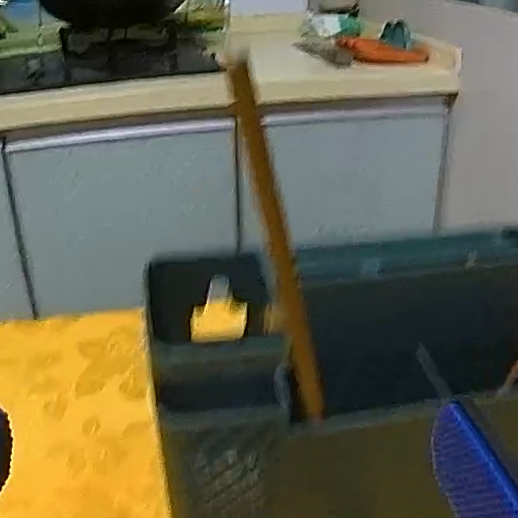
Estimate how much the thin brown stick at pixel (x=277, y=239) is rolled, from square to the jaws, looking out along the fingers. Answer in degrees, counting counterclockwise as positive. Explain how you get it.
Ends: lower (x=317, y=421); upper (x=234, y=57)
Axis, upper to lower (right, down, forward): [0.20, 0.76, 0.62]
Fingers: [-0.08, -0.28, 0.96]
Result: 16

